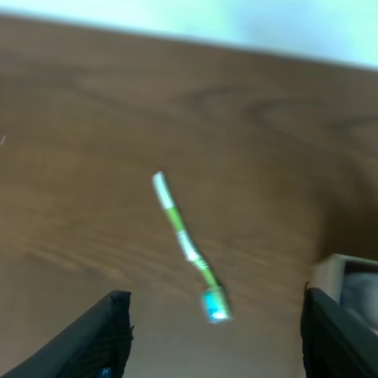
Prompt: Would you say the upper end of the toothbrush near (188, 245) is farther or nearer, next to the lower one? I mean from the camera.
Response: Farther

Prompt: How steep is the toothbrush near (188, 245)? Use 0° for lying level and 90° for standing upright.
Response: 2°

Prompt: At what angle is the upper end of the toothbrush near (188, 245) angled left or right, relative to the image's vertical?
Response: Left by 28°

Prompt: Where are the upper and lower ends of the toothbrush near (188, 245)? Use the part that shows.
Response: (152, 175) and (227, 318)

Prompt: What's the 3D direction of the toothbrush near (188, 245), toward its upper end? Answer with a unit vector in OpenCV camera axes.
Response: x=-0.45, y=-0.82, z=0.36

